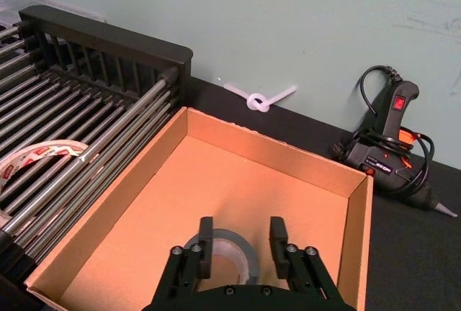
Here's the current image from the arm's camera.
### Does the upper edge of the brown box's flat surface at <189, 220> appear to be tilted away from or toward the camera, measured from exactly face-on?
Away

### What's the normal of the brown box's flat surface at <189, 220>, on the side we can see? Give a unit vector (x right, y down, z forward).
x=0.09, y=-0.66, z=-0.74

